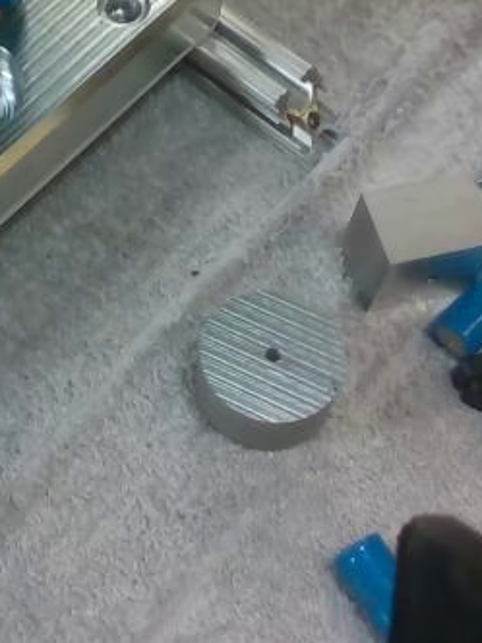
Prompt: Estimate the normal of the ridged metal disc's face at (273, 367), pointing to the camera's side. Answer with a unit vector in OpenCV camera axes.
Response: [0.09, -0.42, -0.90]

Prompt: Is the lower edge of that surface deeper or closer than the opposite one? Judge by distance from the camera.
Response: Closer.

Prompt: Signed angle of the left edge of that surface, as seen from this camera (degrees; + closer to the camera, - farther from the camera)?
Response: 7

